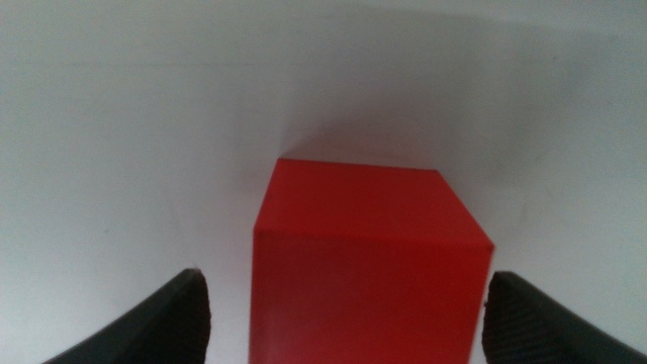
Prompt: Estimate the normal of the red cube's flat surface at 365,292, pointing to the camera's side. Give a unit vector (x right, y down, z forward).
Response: (0.01, 0.31, -0.95)

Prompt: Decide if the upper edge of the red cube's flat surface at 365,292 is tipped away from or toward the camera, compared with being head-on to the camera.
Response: Toward.

